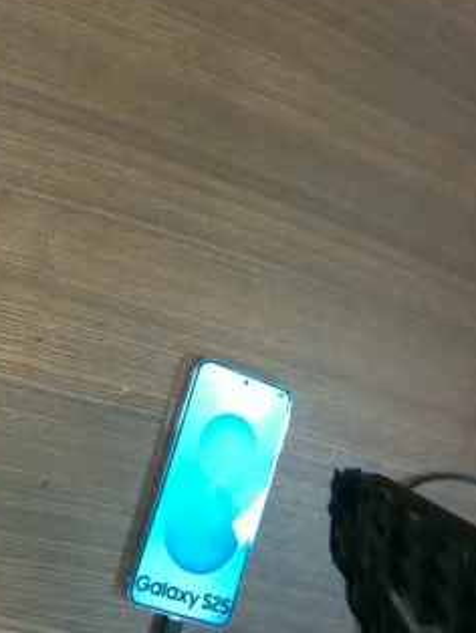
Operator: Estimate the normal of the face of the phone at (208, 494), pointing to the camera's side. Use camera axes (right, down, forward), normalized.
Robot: x=0.54, y=-0.02, z=-0.84
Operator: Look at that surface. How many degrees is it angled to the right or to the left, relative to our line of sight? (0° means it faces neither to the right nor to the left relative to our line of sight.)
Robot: To the right by 31°
